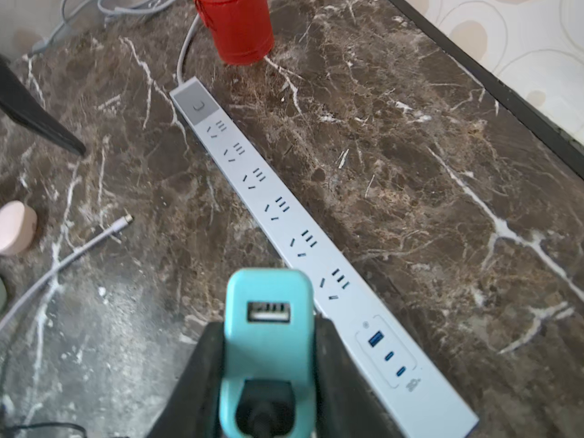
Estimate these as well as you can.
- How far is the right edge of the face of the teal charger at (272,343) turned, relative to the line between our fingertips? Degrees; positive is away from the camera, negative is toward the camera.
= -3
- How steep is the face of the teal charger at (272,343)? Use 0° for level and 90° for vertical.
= 12°
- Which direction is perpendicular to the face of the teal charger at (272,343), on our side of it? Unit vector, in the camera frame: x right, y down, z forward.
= (0.03, -0.24, -0.97)
